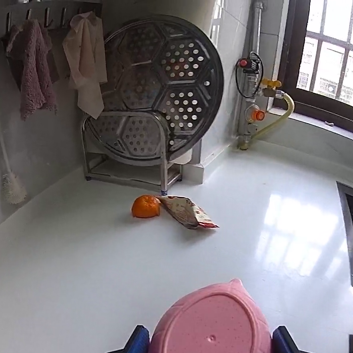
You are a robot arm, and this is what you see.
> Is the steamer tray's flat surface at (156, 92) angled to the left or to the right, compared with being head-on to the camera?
left
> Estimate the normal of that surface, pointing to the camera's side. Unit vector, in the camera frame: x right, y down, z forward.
(-0.39, 0.28, -0.88)
